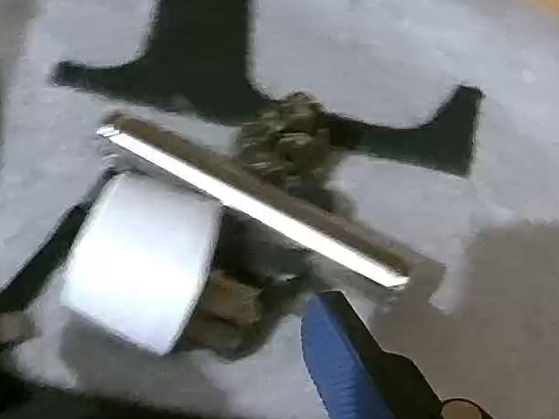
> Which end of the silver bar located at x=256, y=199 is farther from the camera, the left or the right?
Left
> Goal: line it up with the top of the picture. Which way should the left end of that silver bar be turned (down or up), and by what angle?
Turn it down by 27 degrees
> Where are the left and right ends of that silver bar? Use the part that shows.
x=102, y=121 and x=408, y=278
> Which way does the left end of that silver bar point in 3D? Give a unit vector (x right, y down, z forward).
[-0.87, -0.44, 0.23]
